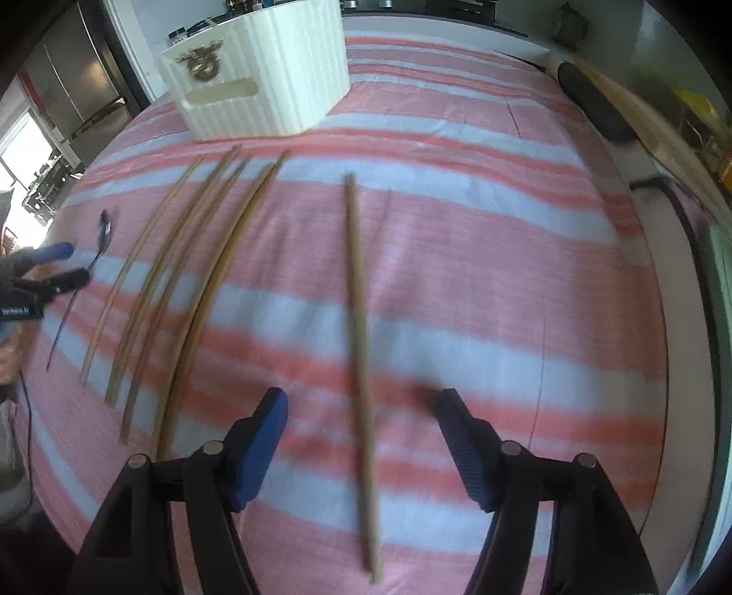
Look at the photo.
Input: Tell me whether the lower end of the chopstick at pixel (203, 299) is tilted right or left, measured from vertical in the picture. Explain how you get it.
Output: Ends: lower (159, 461); upper (283, 151)
Result: left
